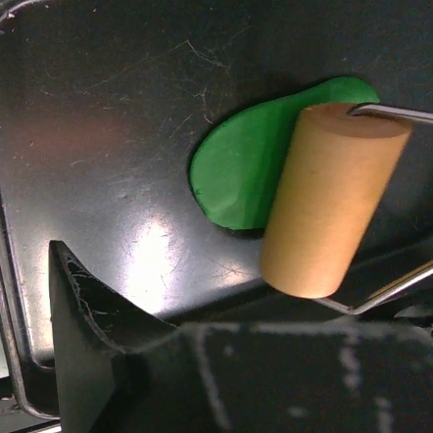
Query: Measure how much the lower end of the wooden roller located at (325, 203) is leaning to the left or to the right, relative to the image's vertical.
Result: 16° left
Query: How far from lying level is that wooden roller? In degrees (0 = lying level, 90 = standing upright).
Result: 2°
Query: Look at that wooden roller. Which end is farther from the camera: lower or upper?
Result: Lower
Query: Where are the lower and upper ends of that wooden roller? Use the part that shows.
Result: (298, 297) and (354, 104)
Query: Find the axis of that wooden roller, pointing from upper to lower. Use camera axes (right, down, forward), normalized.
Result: x=-0.10, y=0.82, z=0.56
